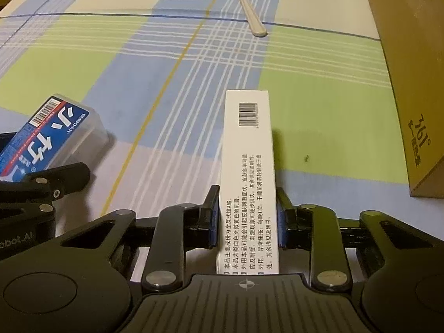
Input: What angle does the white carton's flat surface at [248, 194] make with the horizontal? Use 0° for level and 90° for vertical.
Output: 3°
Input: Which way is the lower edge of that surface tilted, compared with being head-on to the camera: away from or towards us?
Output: towards
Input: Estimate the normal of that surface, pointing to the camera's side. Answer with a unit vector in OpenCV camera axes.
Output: (-0.10, -0.53, -0.84)
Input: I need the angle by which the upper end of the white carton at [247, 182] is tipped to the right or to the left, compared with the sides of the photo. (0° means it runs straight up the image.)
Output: left by 1°
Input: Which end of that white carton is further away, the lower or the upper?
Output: upper
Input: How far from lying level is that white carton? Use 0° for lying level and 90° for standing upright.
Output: 2°
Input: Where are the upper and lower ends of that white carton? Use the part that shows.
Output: [245, 90] and [249, 274]
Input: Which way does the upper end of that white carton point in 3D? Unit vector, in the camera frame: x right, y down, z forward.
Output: (0.03, -0.85, 0.53)
